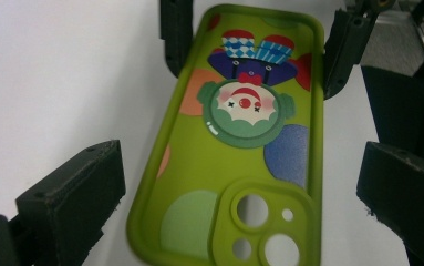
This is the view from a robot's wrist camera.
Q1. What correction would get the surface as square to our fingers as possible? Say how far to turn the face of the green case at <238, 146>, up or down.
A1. turn it down by 44°

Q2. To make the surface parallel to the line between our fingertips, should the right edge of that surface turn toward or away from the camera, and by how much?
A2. turn it away from the camera by 1°

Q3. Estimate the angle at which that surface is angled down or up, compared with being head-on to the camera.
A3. up by 23°

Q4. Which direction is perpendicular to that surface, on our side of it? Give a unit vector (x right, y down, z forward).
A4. x=-0.04, y=-0.44, z=-0.89

